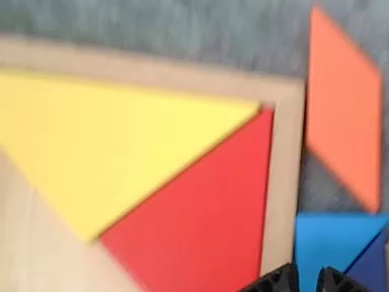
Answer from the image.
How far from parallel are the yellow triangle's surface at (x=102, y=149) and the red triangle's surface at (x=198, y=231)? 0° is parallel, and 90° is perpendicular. 2°.
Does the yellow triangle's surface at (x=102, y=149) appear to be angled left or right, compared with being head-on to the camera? Left.
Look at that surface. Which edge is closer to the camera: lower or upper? The lower edge.
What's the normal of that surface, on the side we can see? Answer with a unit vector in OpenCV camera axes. x=-0.12, y=-0.28, z=-0.95
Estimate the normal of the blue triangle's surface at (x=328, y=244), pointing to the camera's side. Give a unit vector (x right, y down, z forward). x=-0.10, y=-0.19, z=-0.98
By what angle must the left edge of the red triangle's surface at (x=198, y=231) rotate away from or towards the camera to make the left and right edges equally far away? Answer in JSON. {"turn": "towards", "degrees": 5}
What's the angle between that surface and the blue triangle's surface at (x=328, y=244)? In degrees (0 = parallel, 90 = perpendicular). 5°.
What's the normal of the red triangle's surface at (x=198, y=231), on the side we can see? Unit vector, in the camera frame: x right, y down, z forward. x=-0.09, y=-0.27, z=-0.96
